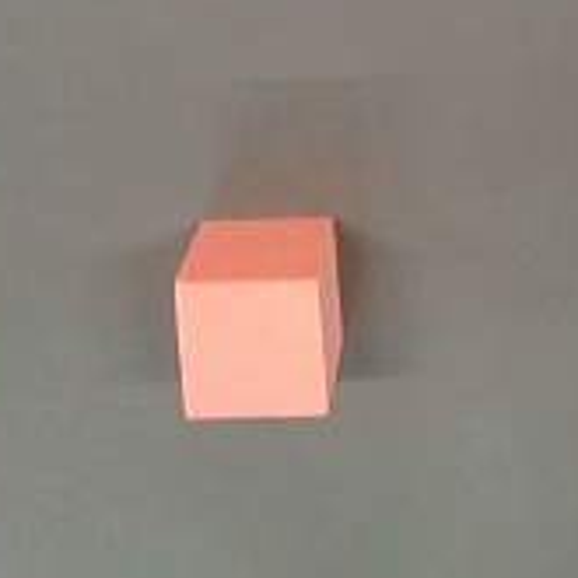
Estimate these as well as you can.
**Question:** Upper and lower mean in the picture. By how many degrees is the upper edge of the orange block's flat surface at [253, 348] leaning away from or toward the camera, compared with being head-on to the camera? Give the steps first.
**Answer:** Normal (right, down, forward): [-0.11, 0.46, -0.88]
Result: 30° toward

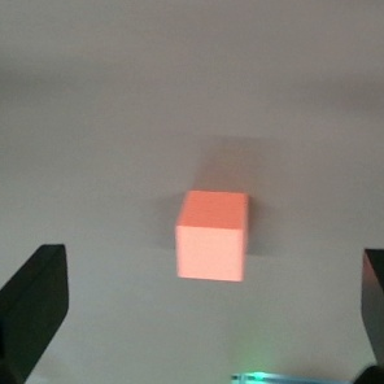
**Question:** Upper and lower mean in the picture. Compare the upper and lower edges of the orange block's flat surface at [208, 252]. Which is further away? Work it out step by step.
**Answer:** Normal (right, down, forward): [-0.16, 0.55, -0.82]
Result: Lower

